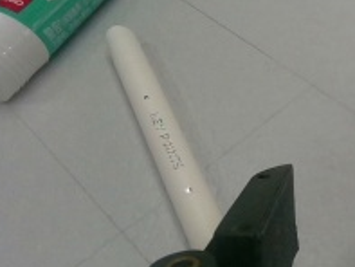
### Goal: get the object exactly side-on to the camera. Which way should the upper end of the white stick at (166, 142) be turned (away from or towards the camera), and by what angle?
Turn it towards the camera by 47 deg.

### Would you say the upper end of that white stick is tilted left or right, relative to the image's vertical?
Left.

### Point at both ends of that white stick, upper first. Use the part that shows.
(114, 26) and (212, 243)

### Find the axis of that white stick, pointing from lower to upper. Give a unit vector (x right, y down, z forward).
x=-0.28, y=-0.67, z=0.69

